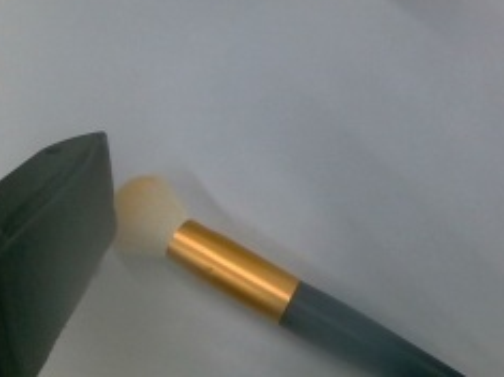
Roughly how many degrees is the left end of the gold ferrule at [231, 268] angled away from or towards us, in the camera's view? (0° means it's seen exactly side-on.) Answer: away by 6°
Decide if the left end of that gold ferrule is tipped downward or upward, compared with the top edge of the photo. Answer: up
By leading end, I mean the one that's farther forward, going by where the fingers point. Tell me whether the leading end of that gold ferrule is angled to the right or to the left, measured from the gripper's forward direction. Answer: left
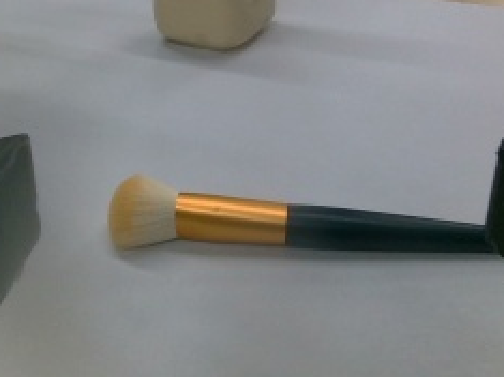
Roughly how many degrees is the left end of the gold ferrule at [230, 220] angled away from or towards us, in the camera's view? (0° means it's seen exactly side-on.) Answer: away by 4°
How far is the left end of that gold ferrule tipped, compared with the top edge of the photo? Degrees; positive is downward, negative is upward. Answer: -4
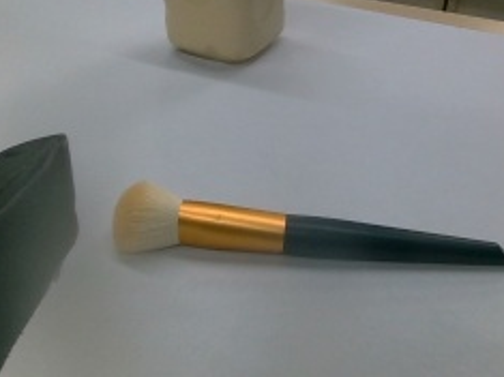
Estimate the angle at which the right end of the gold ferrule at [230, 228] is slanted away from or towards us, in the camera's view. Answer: towards by 4°
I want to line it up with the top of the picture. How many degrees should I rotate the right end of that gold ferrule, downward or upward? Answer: turn it up by 10°
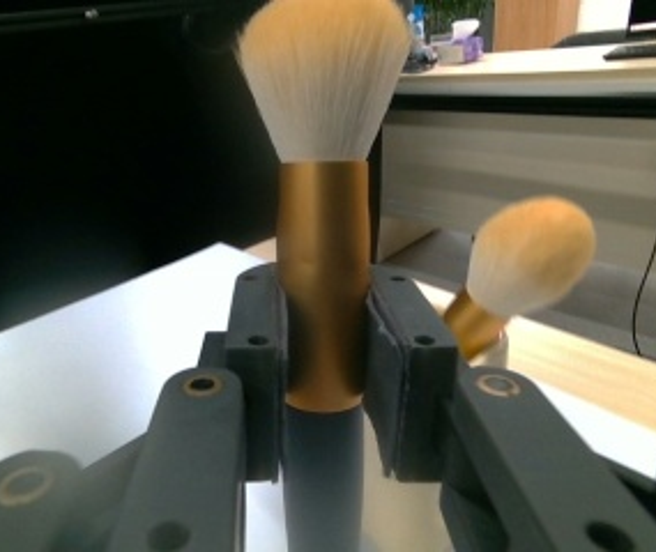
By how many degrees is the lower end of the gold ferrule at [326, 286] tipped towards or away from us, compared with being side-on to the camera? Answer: away by 18°
